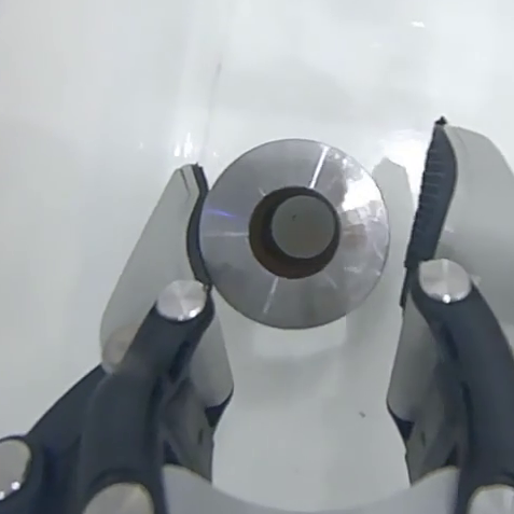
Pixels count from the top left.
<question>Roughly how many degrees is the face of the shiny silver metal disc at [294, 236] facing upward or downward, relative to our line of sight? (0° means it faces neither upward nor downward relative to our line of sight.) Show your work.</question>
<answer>Normal (right, down, forward): x=-0.17, y=0.05, z=-0.98
Result: Down by 1°.</answer>
